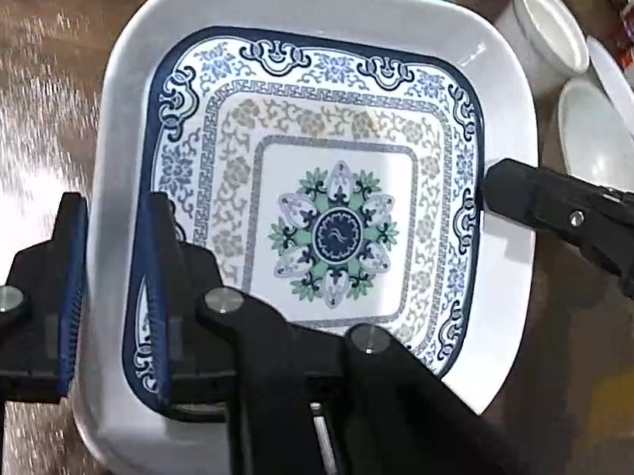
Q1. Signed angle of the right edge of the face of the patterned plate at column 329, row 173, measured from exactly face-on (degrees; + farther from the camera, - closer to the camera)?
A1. 25

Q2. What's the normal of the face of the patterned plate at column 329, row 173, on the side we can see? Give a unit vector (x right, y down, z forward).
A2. x=0.40, y=0.07, z=-0.91

